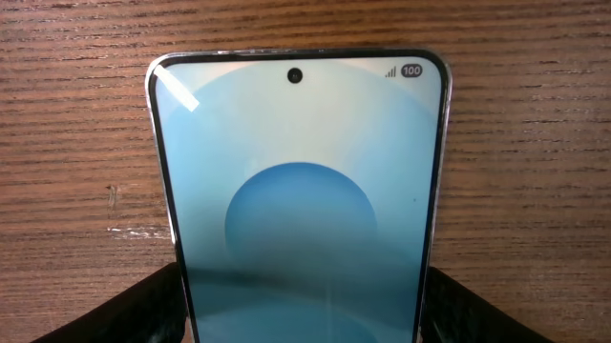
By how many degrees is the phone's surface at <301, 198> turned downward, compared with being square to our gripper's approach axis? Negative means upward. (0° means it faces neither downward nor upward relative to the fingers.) -9
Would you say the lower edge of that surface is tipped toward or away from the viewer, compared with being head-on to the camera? Away.
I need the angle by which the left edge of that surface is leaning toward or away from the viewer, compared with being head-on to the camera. Away by 1 degree.
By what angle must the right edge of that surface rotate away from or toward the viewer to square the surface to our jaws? 0 degrees.
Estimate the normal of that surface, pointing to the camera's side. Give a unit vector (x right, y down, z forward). [-0.01, 0.30, -0.95]
